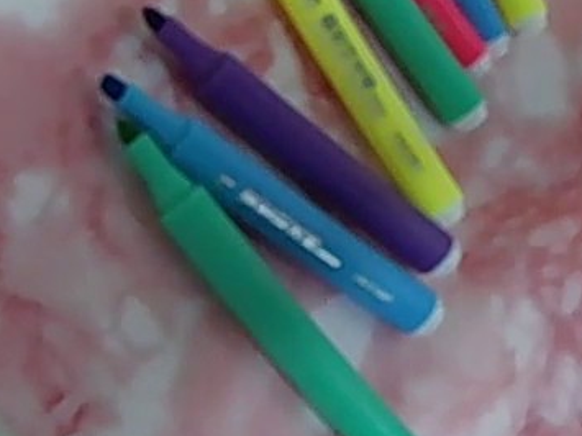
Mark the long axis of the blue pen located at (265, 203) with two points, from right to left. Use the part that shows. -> (433, 328) and (104, 75)
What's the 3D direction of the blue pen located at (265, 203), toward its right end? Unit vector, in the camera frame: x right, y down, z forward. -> [0.75, 0.55, 0.38]
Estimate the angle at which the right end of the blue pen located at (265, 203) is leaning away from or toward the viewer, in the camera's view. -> Away by 21°
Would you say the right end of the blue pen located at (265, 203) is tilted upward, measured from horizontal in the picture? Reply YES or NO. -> NO
